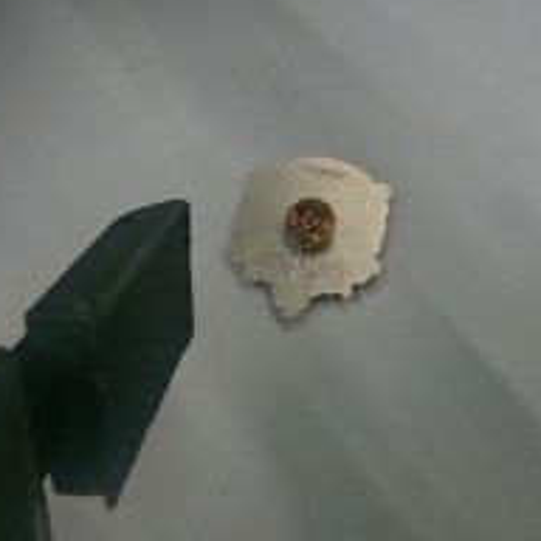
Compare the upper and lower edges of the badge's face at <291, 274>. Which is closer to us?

lower

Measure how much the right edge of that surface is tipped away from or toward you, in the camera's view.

5 degrees toward

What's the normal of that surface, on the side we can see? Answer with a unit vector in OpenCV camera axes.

(-0.10, -0.44, -0.89)

